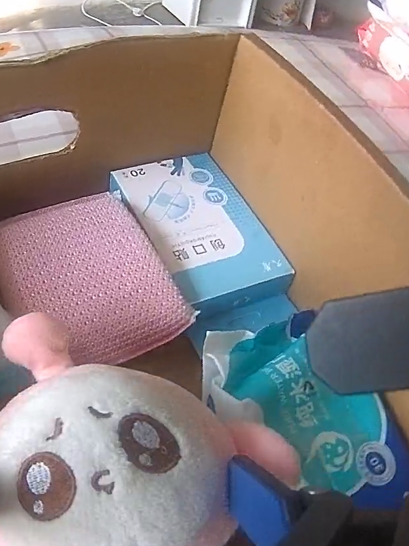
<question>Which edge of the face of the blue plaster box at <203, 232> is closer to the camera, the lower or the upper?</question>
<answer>Lower.</answer>
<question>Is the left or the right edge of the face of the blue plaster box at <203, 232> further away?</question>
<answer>Right.</answer>
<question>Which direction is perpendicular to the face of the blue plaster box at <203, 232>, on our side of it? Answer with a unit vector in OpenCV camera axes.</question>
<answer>x=0.19, y=-0.61, z=-0.77</answer>
